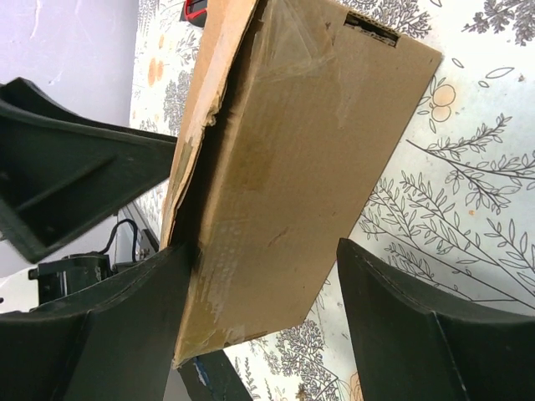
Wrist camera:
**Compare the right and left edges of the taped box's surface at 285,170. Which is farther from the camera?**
The right edge.

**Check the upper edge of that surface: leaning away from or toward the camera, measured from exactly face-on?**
Toward the camera.

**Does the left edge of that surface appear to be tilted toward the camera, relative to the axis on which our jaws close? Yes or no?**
Yes.

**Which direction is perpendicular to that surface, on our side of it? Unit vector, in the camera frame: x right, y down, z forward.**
[0.49, 0.53, -0.69]

